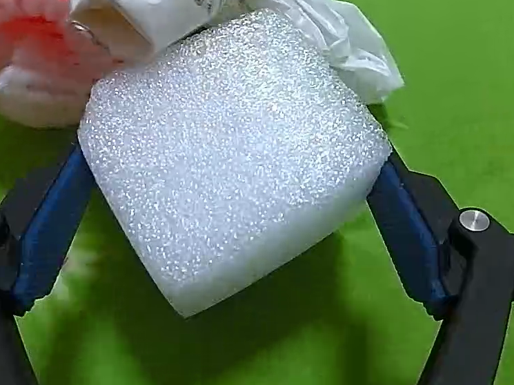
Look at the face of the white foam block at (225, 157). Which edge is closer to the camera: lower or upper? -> Lower.
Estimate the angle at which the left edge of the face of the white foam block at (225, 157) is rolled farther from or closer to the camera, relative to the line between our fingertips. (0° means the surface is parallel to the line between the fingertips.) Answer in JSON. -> {"direction": "farther", "degrees": 5}
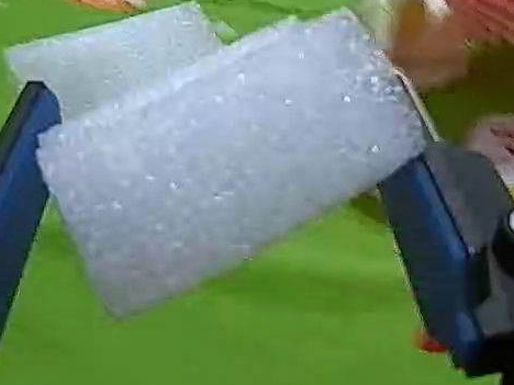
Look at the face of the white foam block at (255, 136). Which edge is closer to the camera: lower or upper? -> Lower.
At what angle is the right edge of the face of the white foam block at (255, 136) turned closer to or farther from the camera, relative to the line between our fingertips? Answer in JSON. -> {"direction": "closer", "degrees": 4}
